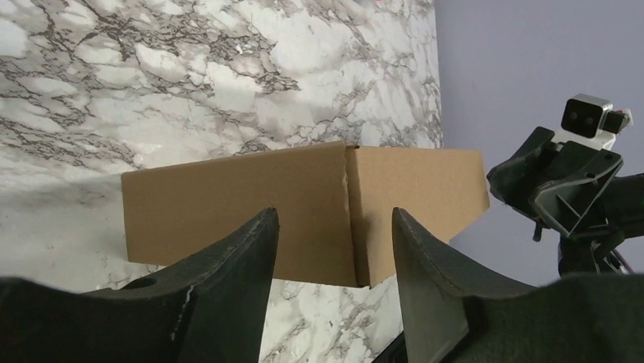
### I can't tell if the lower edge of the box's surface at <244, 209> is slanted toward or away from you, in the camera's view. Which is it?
away from me

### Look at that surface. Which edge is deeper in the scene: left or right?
the left edge

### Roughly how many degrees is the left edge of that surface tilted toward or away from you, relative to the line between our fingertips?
31 degrees away from me

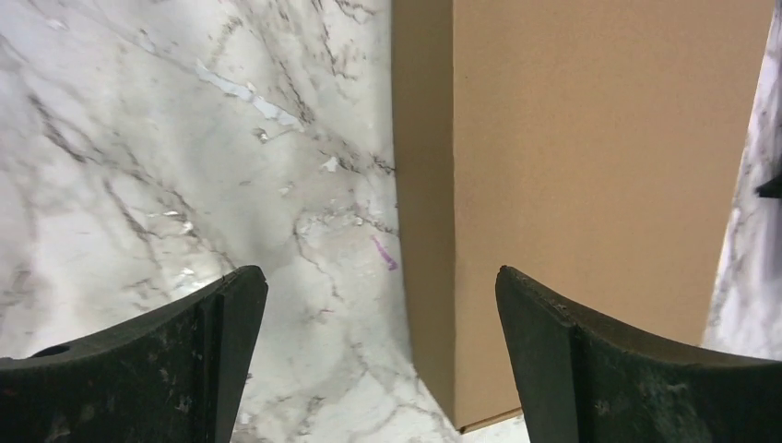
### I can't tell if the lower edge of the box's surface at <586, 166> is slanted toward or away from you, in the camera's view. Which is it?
away from me

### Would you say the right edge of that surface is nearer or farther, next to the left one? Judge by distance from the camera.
farther

